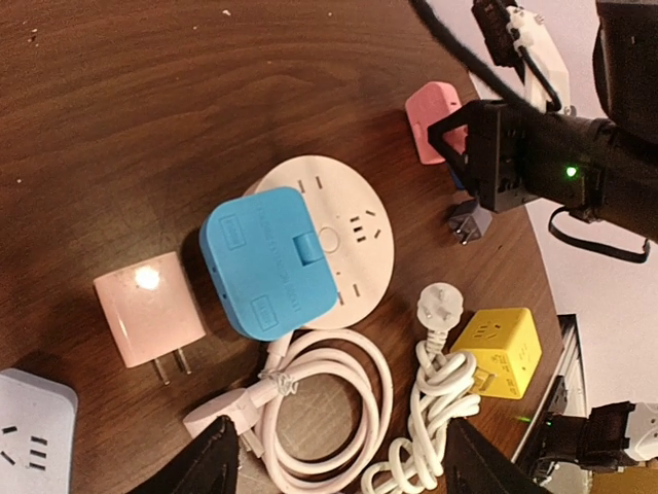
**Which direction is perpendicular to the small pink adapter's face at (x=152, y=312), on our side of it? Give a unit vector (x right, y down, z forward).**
x=0.57, y=-0.16, z=-0.81

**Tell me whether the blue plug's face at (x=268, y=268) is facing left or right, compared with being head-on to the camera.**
right

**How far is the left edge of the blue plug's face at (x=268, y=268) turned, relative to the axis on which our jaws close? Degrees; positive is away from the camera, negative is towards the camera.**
-36

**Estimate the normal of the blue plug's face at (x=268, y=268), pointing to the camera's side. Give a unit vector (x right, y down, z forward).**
x=0.56, y=-0.18, z=-0.81

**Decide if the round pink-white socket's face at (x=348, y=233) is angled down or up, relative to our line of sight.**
up

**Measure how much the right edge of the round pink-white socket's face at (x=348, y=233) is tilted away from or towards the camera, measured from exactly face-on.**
38° away

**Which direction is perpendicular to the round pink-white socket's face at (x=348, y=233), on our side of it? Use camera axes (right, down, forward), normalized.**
x=0.56, y=-0.16, z=-0.81

